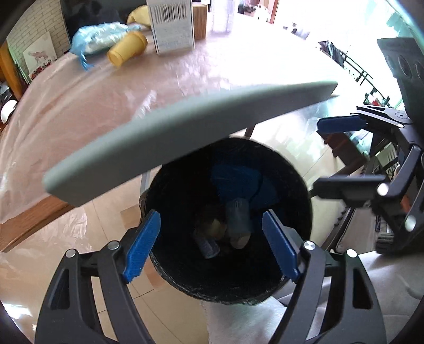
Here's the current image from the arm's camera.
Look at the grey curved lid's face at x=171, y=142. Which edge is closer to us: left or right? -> Left
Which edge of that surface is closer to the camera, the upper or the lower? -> Upper
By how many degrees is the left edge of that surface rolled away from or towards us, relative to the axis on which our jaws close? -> Towards by 30 degrees
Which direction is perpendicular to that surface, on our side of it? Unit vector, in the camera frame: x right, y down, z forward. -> [0.50, 0.78, -0.38]
